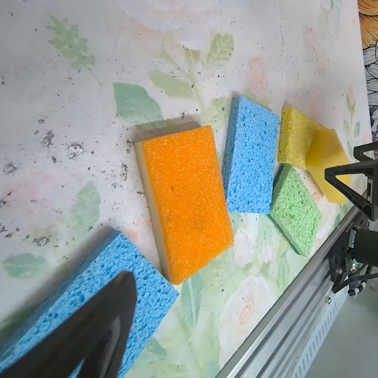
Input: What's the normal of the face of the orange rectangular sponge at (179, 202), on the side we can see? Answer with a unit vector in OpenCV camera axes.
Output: (0.58, 0.09, -0.81)
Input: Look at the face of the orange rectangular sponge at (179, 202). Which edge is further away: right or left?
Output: Right
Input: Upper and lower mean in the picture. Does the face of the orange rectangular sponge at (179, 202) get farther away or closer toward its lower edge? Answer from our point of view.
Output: Farther away
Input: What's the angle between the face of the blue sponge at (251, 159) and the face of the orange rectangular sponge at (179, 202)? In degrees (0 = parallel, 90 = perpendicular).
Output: 1°
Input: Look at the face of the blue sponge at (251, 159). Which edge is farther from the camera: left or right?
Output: Right
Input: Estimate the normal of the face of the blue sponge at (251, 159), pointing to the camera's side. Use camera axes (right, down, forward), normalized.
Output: (0.56, 0.09, -0.83)
